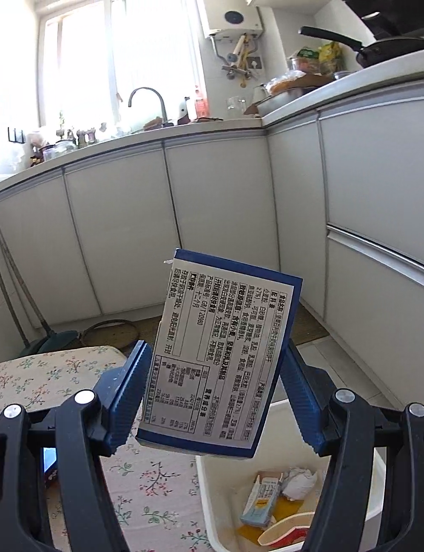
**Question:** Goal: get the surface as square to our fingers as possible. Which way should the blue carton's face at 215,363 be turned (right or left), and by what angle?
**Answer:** 0 deg

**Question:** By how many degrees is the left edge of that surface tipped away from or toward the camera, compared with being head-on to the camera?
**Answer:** 0 deg

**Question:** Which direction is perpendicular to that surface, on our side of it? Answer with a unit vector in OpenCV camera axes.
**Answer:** [-0.01, -0.20, -0.98]

